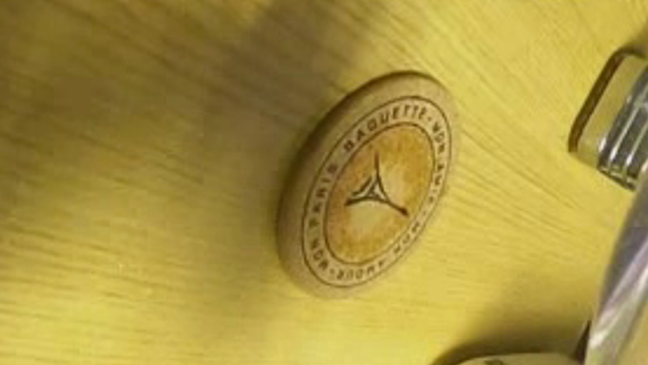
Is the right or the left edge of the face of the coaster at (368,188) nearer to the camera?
Left.

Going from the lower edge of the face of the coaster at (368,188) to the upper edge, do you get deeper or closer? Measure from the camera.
Closer.

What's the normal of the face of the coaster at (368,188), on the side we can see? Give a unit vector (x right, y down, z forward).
(0.72, 0.34, -0.61)

